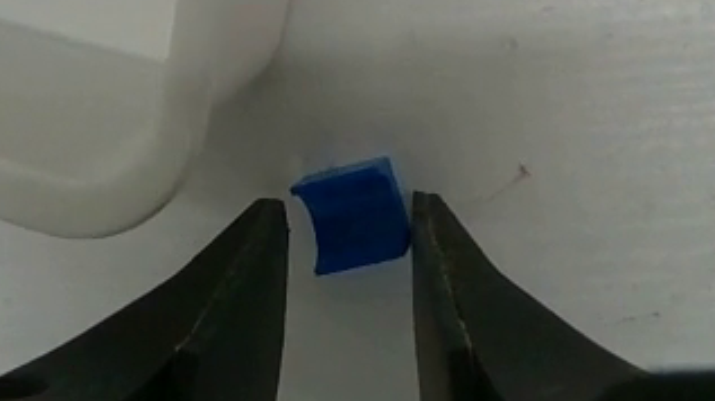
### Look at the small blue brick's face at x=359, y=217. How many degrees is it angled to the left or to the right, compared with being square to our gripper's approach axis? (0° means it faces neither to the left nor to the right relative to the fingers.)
13 degrees left

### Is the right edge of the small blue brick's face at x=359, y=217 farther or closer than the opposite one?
closer

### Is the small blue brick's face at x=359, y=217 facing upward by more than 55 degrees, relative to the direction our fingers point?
no

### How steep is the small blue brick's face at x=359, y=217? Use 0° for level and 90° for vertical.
1 degree

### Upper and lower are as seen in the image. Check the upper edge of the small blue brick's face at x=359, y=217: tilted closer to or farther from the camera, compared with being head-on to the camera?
closer

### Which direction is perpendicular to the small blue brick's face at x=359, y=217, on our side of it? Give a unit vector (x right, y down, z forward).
(-0.20, 0.26, -0.95)

